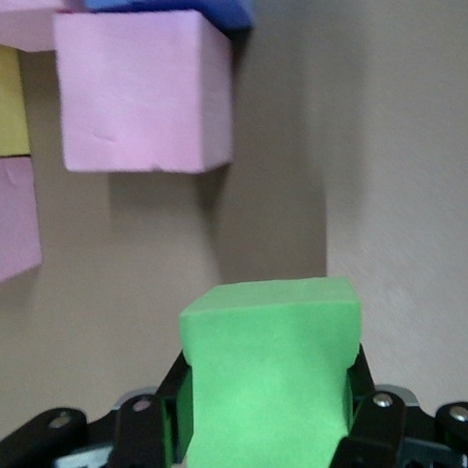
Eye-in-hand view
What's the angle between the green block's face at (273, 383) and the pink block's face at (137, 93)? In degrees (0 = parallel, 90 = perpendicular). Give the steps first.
Normal (right, down, forward): x=-0.15, y=0.09, z=-0.98
Other normal: x=-0.21, y=0.22, z=-0.95
Result: 8 deg
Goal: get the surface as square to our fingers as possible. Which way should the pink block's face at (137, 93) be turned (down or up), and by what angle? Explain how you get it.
Normal (right, down, forward): x=-0.21, y=0.22, z=-0.95
Fingers: x=0.15, y=-0.17, z=0.97
Result: turn it up by 3 deg
